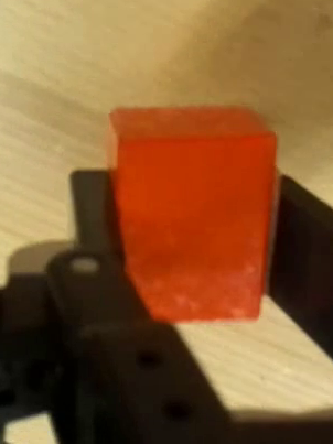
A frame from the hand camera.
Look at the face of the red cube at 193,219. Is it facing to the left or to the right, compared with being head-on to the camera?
to the right
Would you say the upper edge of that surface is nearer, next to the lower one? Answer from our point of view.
yes
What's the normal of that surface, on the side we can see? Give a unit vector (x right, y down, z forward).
x=0.18, y=0.39, z=-0.90
